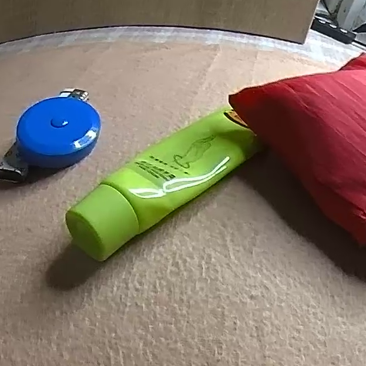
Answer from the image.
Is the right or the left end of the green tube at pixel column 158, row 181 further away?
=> The right end
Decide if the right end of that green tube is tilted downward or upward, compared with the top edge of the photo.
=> Upward
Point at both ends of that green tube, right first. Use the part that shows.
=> column 247, row 123 and column 75, row 249
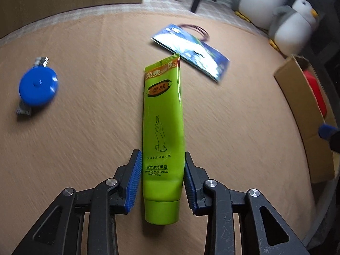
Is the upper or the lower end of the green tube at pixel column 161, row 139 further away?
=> The upper end
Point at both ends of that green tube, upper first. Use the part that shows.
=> column 162, row 53 and column 161, row 225
